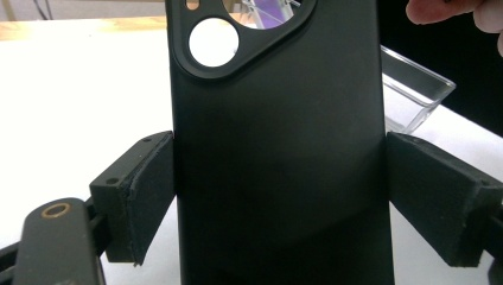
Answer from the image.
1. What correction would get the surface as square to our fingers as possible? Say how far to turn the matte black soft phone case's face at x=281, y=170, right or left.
turn it right by 6 deg
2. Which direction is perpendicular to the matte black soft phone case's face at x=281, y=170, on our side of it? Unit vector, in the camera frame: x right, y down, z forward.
(-0.10, -0.06, -0.99)
